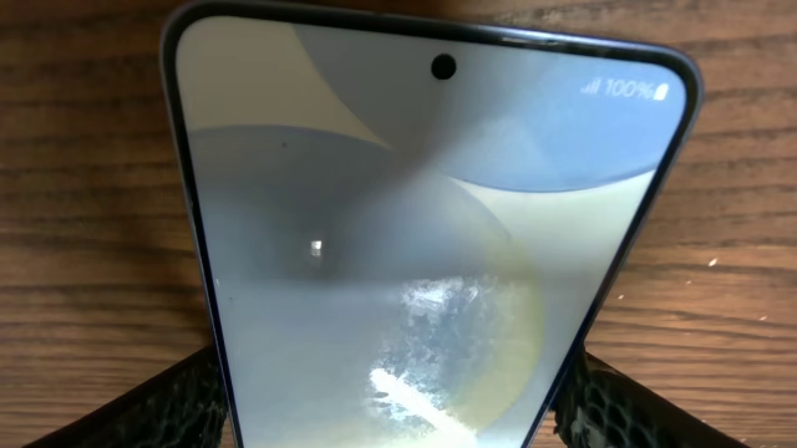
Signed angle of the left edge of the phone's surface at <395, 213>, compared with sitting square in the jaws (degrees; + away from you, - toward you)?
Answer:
-1
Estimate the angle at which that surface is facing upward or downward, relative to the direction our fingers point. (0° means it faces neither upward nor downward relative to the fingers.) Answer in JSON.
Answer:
{"direction": "down", "degrees": 4}
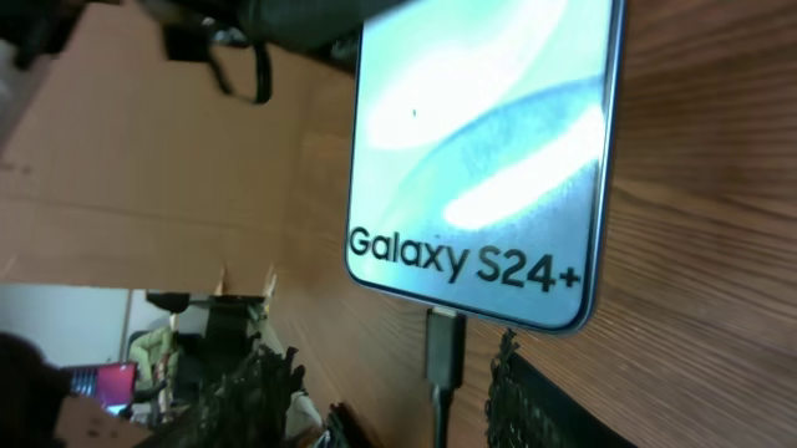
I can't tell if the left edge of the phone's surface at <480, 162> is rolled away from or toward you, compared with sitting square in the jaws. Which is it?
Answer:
Away.
